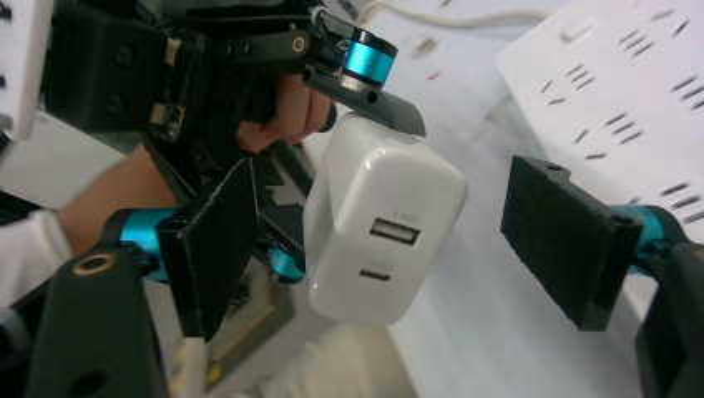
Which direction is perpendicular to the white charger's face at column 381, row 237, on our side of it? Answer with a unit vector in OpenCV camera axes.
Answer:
[0.07, 0.37, -0.93]
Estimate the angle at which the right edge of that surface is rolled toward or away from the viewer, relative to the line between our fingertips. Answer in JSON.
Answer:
{"direction": "away", "degrees": 3}
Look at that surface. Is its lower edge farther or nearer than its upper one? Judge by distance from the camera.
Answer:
Farther.
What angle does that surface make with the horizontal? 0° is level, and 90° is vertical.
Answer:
73°.
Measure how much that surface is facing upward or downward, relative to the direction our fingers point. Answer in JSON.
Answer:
{"direction": "down", "degrees": 4}
